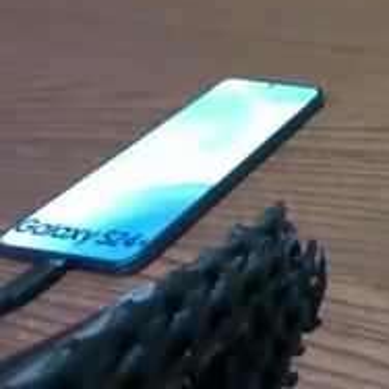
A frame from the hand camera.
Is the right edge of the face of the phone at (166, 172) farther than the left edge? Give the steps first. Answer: Normal (right, down, forward): (-0.27, -0.78, -0.56)
Result: No
